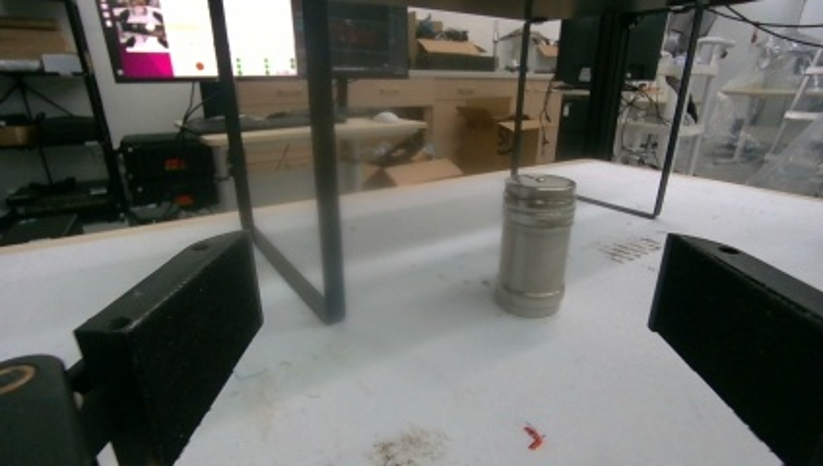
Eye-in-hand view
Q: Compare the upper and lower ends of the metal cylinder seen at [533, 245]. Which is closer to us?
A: Upper
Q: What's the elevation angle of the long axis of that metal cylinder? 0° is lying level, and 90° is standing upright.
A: 88°
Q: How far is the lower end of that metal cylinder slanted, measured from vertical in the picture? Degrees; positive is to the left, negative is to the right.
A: 8
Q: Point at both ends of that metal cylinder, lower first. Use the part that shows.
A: [523, 315] and [543, 175]
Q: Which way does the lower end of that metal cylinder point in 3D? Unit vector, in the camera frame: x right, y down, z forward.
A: [-0.02, 0.93, 0.37]
